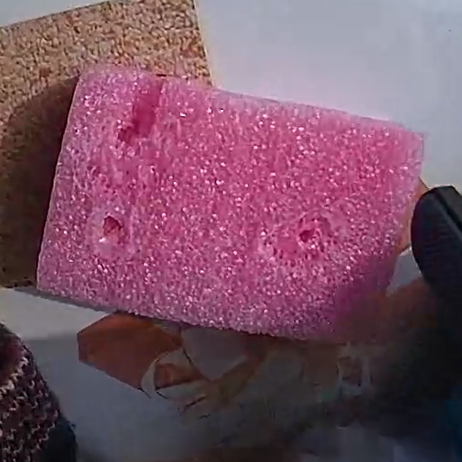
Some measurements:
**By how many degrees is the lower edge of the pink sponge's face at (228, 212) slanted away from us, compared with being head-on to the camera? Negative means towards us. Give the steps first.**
Normal (right, down, forward): (0.05, 0.32, -0.95)
Result: 17

